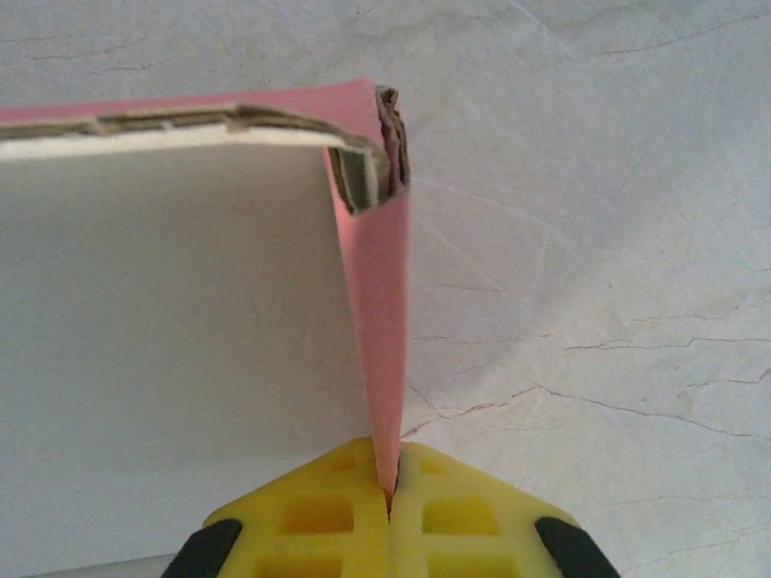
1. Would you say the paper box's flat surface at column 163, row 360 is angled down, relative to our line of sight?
Yep.
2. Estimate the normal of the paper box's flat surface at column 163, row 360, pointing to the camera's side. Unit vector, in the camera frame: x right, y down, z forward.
[0.18, 0.11, -0.98]
